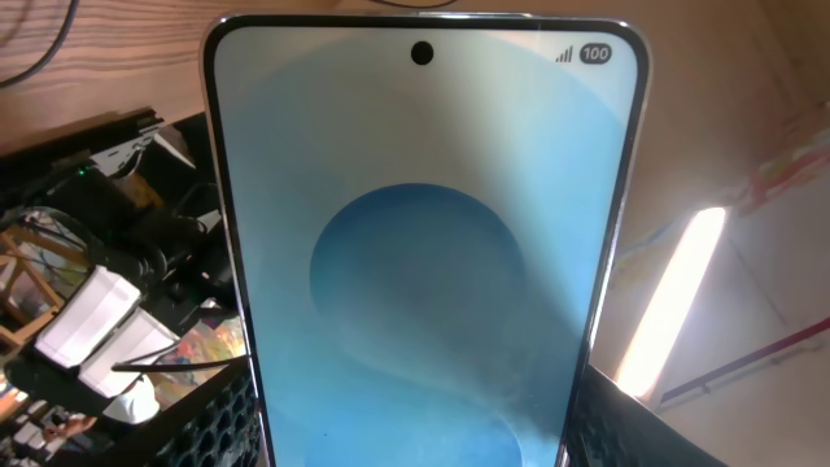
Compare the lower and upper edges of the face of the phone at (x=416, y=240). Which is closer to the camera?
the upper edge
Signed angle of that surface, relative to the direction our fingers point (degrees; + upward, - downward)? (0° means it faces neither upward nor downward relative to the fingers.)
4
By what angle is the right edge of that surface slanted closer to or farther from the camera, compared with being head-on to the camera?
1° closer to the camera
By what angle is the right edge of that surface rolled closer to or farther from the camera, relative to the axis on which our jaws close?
1° closer to the camera
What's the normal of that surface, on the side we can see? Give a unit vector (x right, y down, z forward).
[-0.02, 0.37, -0.93]
